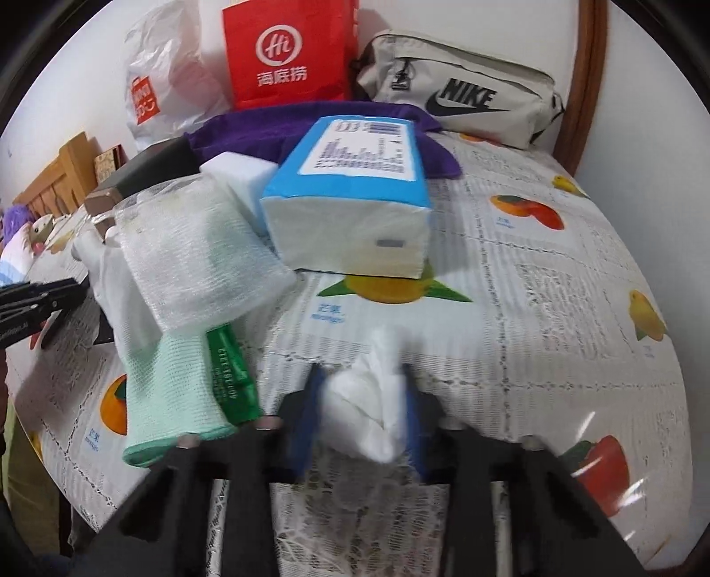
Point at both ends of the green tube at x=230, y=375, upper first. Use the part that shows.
x=218, y=326 and x=246, y=423
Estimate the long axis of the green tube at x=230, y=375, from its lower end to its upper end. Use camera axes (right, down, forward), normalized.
[-0.43, -0.77, 0.47]
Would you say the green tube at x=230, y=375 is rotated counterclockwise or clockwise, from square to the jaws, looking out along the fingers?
counterclockwise
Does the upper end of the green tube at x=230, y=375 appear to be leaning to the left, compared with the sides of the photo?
yes
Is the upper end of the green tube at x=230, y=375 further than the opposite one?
yes
